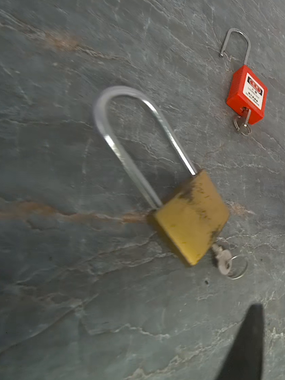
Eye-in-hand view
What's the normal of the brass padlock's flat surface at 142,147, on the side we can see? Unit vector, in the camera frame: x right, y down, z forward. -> (0.34, -0.20, -0.92)
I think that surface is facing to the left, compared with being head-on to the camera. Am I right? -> No
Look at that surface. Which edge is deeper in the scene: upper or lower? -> Upper
